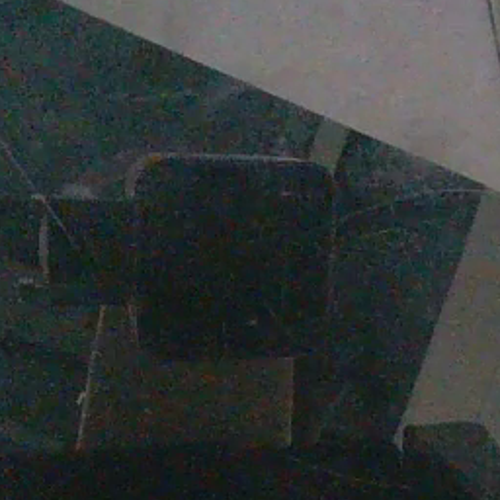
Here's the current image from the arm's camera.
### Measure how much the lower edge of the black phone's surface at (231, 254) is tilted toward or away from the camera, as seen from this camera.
Toward the camera by 1°

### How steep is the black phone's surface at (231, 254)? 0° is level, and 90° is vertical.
2°

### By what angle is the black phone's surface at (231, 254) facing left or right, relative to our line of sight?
0°

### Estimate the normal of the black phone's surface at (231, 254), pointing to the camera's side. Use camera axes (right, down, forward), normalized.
x=0.03, y=-0.03, z=-1.00

